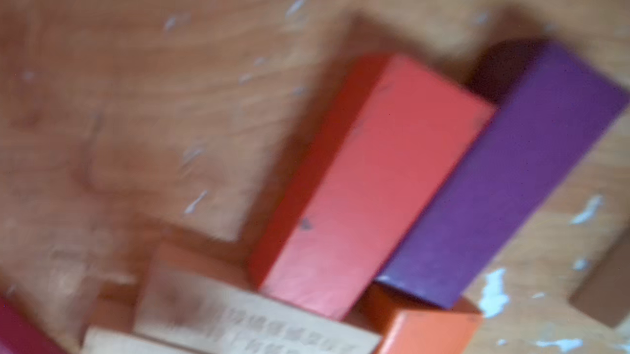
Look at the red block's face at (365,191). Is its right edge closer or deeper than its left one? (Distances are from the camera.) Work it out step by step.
Normal (right, down, forward): (0.42, 0.24, -0.88)
Result: deeper
